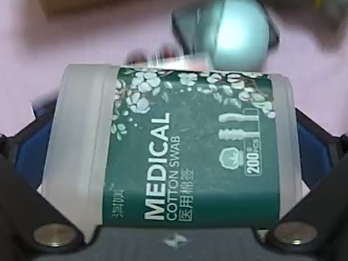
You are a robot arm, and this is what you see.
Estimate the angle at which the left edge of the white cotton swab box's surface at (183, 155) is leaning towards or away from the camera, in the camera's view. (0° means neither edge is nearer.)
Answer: 3 deg towards.
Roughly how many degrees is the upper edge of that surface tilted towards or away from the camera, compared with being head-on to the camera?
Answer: 20 deg away.
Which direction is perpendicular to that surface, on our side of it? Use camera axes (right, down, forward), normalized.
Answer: x=0.03, y=-0.40, z=-0.92
